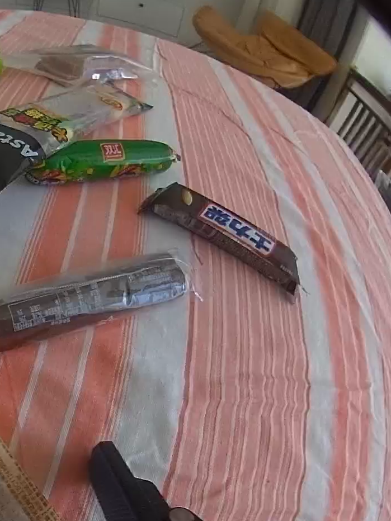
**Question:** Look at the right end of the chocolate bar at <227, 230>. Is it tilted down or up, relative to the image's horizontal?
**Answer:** Down.

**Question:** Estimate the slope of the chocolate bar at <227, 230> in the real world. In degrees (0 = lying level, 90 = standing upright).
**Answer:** 3 deg.

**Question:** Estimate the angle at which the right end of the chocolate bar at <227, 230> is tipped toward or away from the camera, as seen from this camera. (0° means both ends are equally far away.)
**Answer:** Away from the camera by 12 deg.

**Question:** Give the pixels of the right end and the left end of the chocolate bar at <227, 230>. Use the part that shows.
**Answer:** <301, 281> and <147, 187>

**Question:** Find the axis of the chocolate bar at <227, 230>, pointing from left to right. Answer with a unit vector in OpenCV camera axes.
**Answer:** x=0.88, y=0.45, z=0.16

